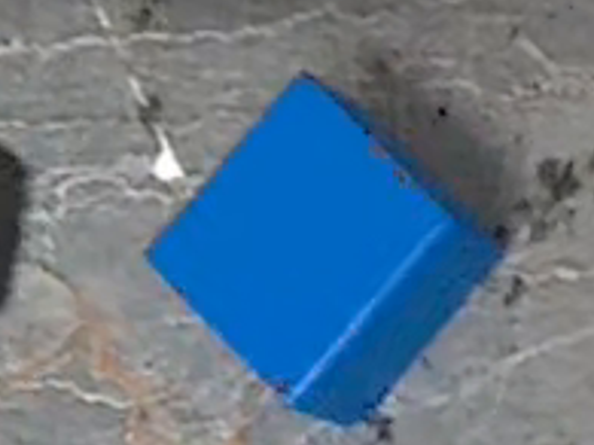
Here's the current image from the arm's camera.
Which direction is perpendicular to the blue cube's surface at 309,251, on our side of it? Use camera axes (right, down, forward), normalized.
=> (-0.51, -0.27, -0.82)
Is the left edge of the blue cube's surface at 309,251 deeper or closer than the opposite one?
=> deeper
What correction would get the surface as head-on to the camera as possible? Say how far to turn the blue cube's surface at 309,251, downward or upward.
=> turn it 17 deg down
